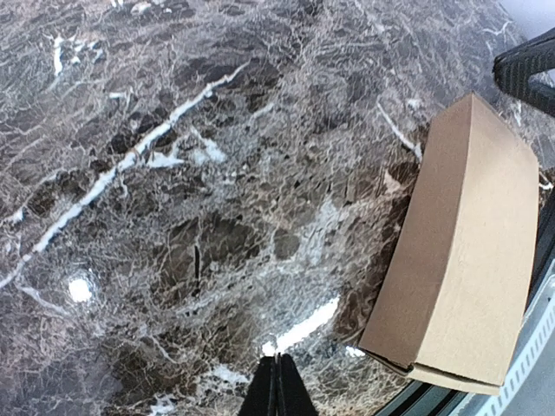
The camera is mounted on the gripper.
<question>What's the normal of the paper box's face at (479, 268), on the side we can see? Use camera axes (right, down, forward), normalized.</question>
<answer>(0.24, -0.20, -0.95)</answer>
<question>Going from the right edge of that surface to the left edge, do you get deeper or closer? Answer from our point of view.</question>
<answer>closer</answer>
